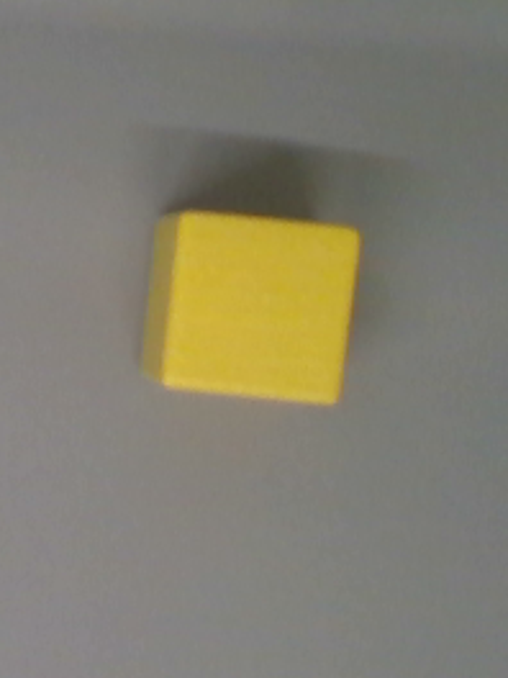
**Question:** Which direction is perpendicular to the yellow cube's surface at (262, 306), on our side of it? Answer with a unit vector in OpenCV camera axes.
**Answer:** (0.19, 0.07, -0.98)

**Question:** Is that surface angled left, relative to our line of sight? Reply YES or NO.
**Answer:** NO

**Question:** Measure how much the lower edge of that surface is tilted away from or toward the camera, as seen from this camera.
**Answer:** 3 degrees away

